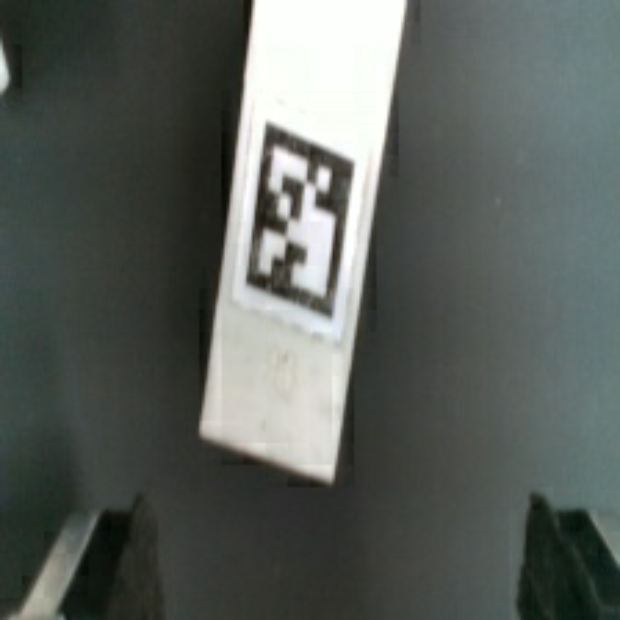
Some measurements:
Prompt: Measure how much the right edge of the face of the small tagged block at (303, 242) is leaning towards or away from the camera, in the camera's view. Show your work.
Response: Normal (right, down, forward): x=0.07, y=0.14, z=-0.99
Result: 3 deg away

